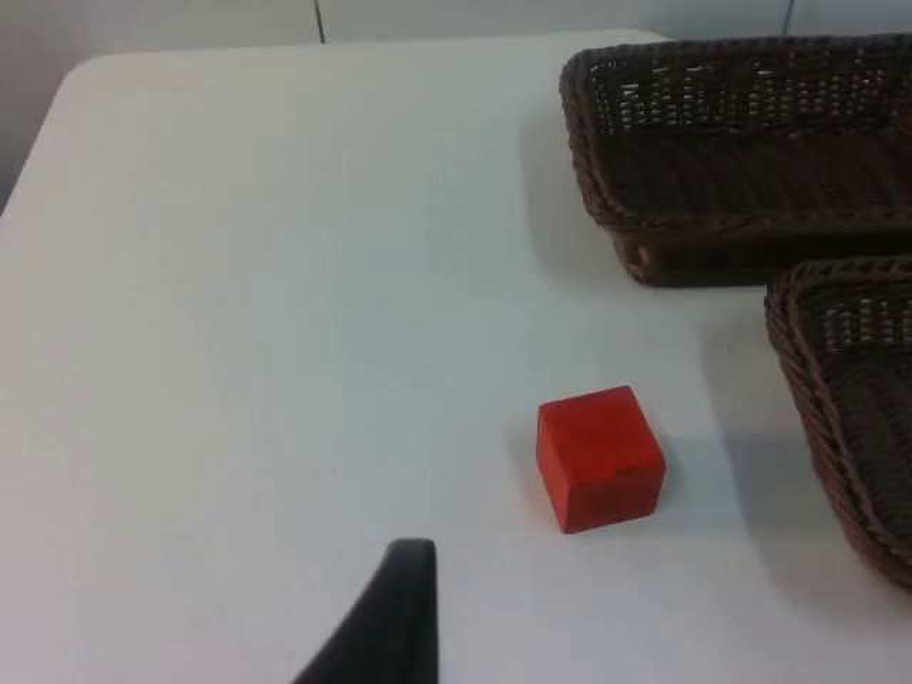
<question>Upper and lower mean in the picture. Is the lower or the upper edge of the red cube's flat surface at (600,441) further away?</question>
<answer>upper</answer>
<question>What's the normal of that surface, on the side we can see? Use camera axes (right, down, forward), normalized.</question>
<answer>(-0.06, -0.66, -0.75)</answer>
